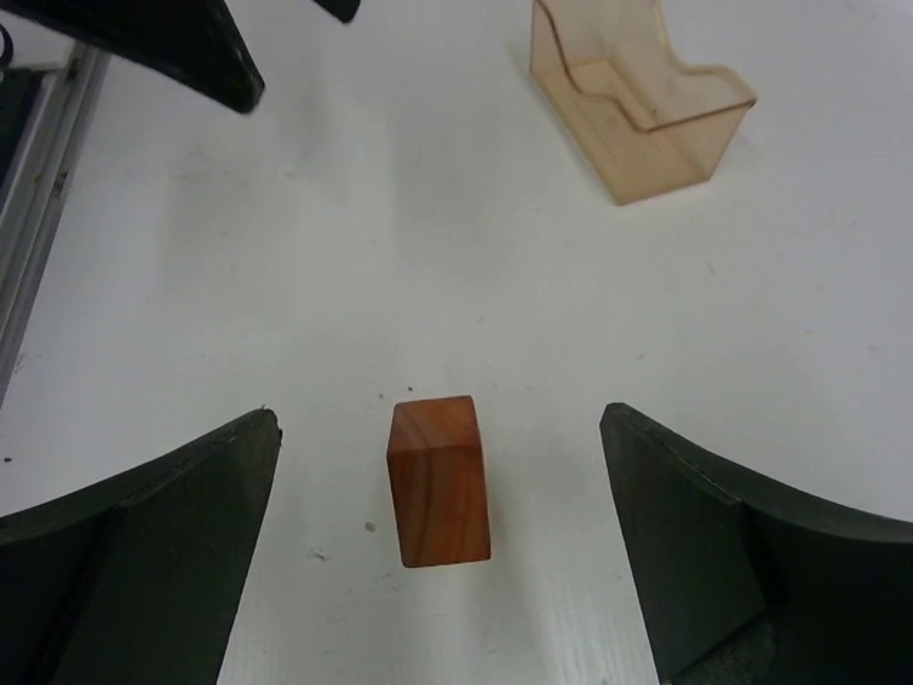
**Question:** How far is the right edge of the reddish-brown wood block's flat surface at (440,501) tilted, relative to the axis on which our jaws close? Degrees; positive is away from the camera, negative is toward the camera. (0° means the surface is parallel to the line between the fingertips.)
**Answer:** 3

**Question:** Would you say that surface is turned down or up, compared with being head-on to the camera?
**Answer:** down

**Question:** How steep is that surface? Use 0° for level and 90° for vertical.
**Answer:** 45 degrees

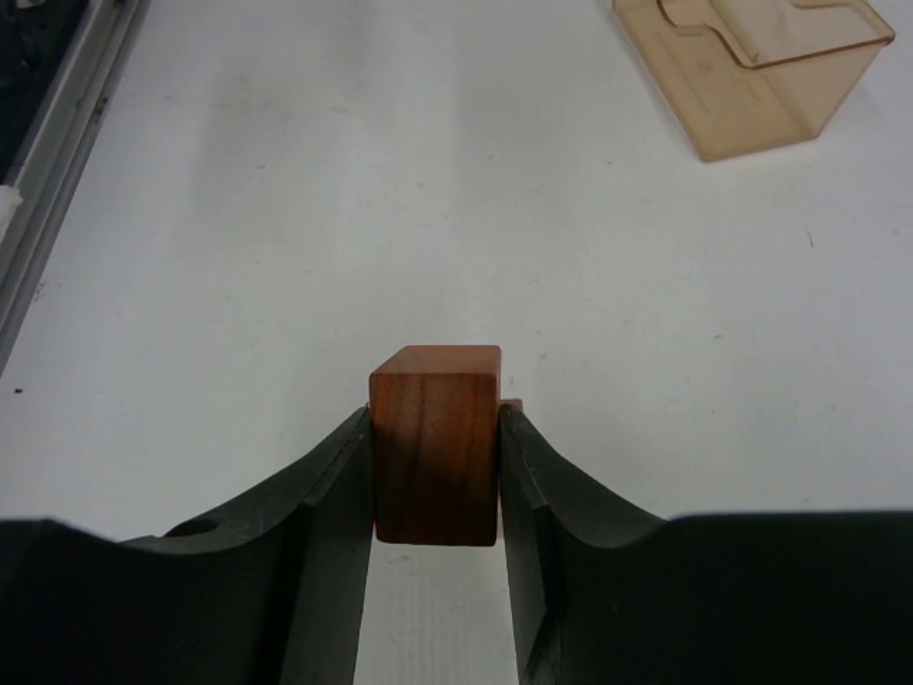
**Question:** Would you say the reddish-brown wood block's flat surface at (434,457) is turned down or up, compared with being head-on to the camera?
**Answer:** down

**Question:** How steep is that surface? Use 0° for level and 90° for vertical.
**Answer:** 35 degrees

